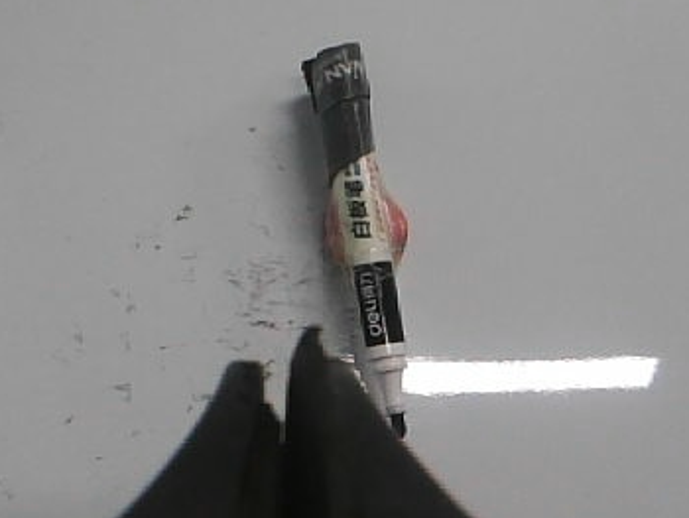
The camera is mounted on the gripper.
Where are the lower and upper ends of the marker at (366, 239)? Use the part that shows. (399, 436) and (333, 46)
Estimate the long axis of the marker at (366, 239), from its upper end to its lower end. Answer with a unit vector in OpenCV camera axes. x=0.16, y=0.98, z=-0.10
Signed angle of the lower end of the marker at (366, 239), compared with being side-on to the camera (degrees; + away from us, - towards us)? -7
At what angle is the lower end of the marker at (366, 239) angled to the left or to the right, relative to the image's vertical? 10 degrees right.
